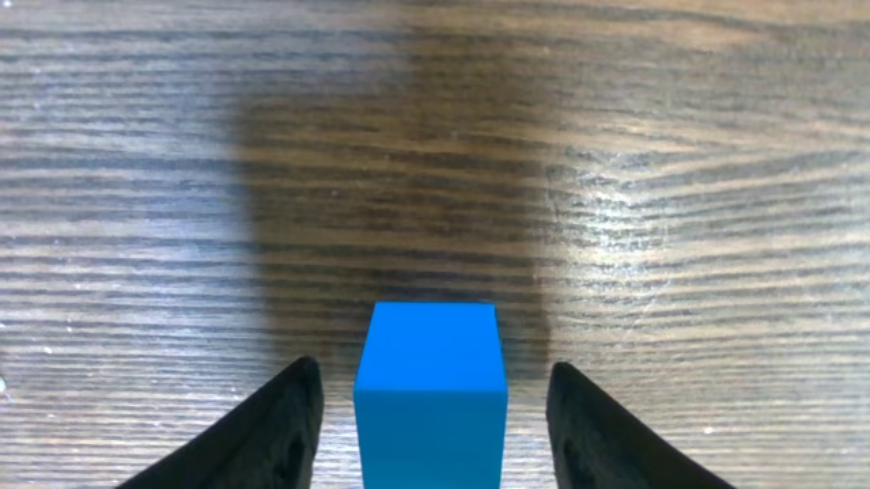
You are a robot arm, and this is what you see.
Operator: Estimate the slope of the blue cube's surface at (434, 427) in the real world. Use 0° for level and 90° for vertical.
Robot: 2°
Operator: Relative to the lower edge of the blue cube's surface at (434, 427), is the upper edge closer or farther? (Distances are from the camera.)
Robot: Closer
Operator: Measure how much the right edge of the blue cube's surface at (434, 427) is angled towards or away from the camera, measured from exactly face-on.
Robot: 0°
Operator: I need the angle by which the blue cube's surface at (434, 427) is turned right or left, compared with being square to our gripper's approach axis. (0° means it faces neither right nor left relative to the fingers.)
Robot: 1° right
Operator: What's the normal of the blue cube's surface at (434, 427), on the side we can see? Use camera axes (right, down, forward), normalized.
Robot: x=0.00, y=0.37, z=-0.93
